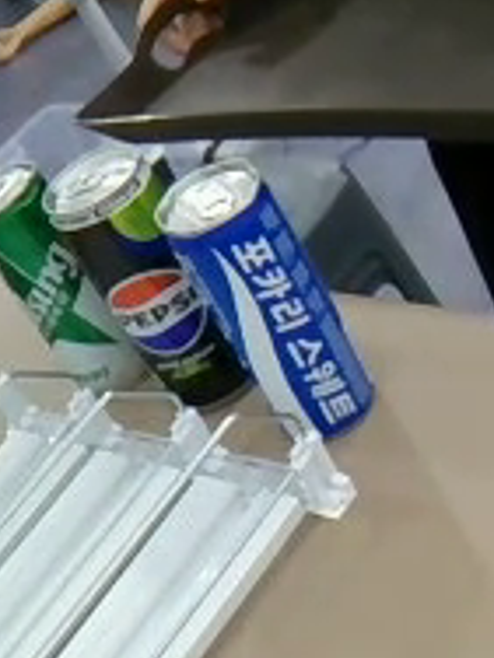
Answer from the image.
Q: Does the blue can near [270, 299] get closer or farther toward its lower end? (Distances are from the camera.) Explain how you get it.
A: Ends: lower [340, 432]; upper [196, 169]
Axis, upper to lower (right, down, forward): (0.43, 0.78, 0.46)
Result: farther
